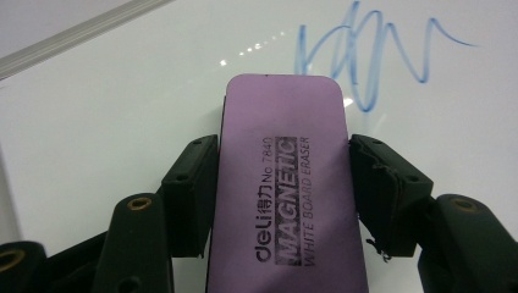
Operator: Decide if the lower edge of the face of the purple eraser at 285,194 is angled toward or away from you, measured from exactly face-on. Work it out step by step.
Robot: Normal (right, down, forward): [0.00, -0.44, -0.90]
Result: Toward.
